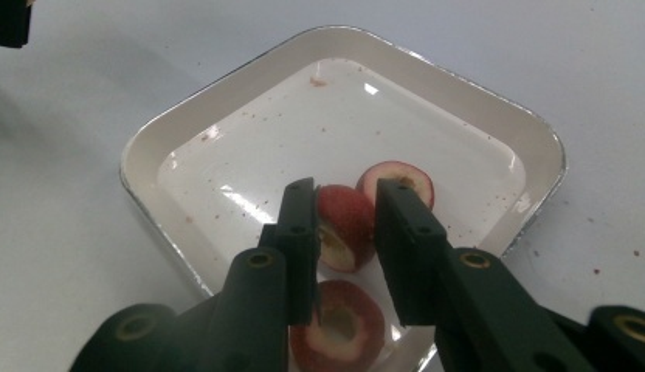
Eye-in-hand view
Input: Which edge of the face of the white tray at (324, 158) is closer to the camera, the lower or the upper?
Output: the lower edge
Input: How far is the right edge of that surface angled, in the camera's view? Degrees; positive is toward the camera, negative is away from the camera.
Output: 3
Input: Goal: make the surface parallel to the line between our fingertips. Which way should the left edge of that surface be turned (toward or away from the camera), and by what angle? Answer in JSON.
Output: {"turn": "toward", "degrees": 4}
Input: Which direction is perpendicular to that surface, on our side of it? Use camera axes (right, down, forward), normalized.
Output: x=-0.04, y=-0.57, z=-0.82
